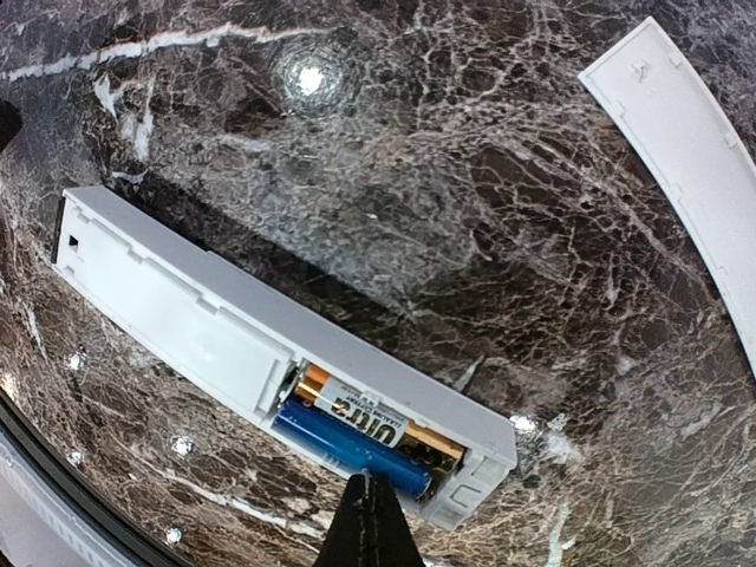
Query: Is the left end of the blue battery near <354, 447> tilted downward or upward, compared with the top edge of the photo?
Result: upward
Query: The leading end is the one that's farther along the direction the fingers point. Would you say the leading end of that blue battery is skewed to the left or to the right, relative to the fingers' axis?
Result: to the left
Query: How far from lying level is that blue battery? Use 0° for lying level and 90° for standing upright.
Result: 1°
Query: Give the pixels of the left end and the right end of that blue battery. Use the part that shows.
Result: <281, 408> and <429, 483>
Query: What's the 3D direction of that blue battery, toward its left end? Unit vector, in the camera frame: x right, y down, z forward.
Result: x=-0.90, y=-0.42, z=0.13
